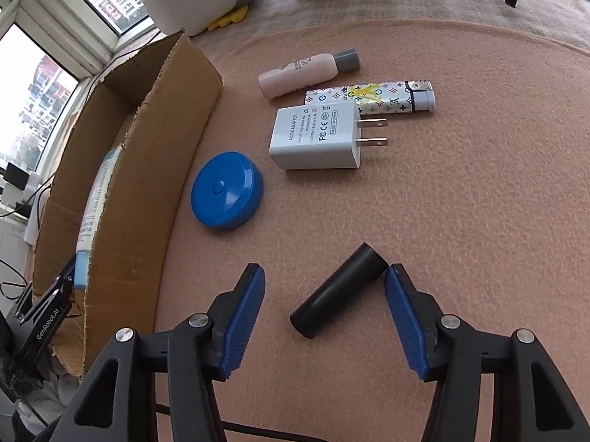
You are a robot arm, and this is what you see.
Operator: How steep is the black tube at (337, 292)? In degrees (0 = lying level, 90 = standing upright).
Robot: 1 degree
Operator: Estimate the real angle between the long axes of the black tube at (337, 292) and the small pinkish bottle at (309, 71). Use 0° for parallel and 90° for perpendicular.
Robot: 31 degrees
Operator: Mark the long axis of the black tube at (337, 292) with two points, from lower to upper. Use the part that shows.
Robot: (297, 330) and (375, 251)
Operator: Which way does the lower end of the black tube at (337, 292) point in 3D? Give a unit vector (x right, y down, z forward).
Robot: x=-0.69, y=0.72, z=0.05
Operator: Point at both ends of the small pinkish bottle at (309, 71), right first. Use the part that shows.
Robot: (358, 57) and (260, 89)
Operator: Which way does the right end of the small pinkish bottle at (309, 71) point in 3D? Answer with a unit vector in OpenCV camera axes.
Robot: x=0.93, y=-0.28, z=-0.22
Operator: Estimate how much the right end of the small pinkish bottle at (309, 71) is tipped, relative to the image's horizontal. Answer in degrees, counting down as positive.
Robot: -18
